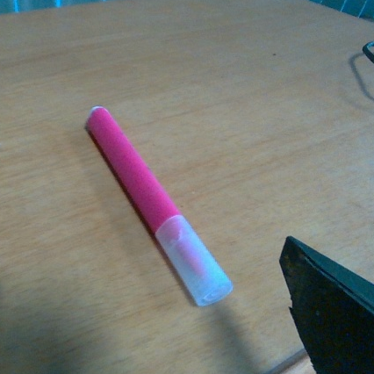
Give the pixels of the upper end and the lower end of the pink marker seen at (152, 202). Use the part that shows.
(90, 110) and (217, 301)
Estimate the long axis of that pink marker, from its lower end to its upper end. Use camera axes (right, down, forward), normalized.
[-0.51, -0.66, 0.55]
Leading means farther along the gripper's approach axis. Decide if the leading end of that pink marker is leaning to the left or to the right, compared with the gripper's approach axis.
to the left
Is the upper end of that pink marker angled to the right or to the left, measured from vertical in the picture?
to the left
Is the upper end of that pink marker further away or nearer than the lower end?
further away
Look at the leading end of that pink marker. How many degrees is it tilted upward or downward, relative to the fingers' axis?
14° upward
